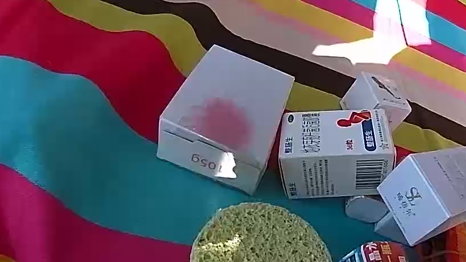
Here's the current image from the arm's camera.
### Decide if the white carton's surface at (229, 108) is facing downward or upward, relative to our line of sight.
Up

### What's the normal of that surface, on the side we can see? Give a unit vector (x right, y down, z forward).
x=0.27, y=-0.64, z=-0.72

